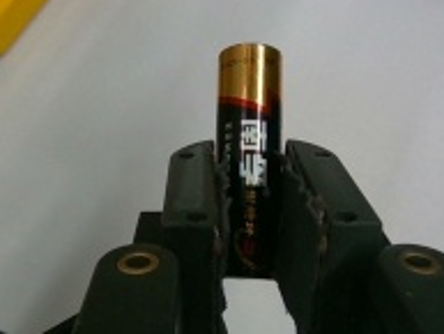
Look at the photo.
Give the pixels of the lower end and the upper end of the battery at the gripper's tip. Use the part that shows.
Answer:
(252,277) and (248,44)
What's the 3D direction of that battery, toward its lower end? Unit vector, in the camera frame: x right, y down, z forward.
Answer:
x=0.01, y=1.00, z=-0.09
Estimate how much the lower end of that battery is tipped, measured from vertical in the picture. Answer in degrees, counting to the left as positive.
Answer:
-1
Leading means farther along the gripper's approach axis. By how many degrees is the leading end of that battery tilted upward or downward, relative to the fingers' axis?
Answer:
67° upward
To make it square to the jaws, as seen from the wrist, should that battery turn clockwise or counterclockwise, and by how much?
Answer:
turn it 1° clockwise
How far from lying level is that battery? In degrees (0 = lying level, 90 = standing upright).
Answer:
17°
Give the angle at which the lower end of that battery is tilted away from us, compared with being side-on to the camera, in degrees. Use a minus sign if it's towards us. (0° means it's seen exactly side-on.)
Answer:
-6
